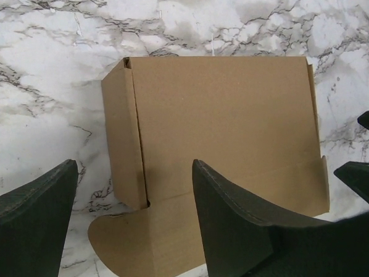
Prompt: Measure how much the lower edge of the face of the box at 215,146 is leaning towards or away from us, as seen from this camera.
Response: 0 degrees

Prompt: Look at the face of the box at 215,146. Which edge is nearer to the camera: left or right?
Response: left

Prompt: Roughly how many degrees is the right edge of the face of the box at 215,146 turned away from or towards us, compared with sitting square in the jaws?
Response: 24 degrees away

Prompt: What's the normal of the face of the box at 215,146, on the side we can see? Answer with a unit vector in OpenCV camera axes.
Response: (0.54, -0.03, -0.84)

